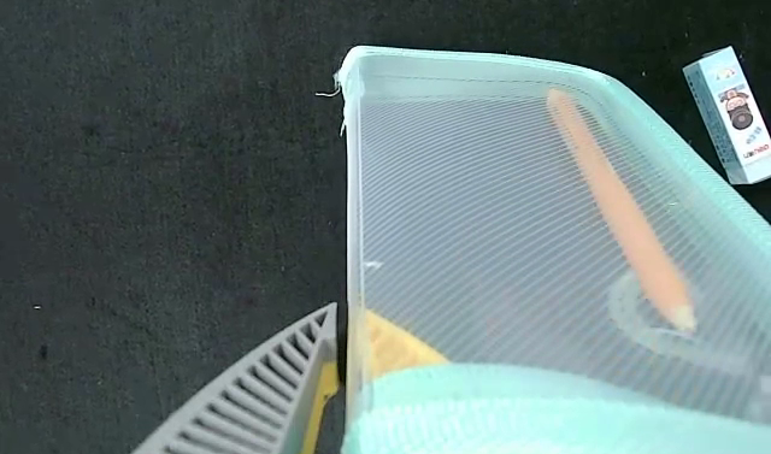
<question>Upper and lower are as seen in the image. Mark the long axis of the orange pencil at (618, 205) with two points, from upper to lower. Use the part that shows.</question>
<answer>(550, 90) and (691, 329)</answer>
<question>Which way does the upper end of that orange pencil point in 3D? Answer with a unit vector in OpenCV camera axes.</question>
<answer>x=-0.16, y=-0.75, z=0.63</answer>
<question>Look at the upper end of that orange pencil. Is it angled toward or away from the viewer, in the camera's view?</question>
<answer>Away</answer>
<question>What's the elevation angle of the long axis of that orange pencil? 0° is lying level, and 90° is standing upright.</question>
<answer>41 degrees</answer>
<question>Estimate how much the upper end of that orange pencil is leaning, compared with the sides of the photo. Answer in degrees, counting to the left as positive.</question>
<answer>31</answer>
